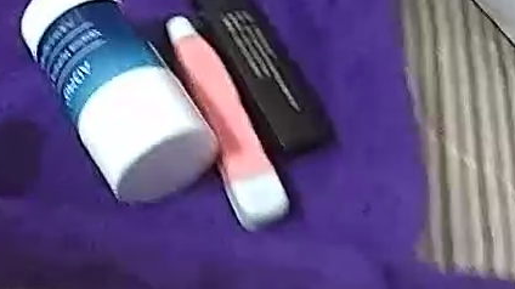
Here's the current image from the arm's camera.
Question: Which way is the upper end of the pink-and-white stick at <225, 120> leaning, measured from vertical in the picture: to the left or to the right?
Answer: Left

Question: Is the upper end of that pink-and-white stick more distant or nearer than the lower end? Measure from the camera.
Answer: More distant

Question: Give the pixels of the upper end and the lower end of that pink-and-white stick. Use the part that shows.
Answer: <179, 16> and <270, 224>

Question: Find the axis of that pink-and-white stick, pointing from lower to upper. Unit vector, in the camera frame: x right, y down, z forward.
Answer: x=-0.35, y=-0.78, z=0.51

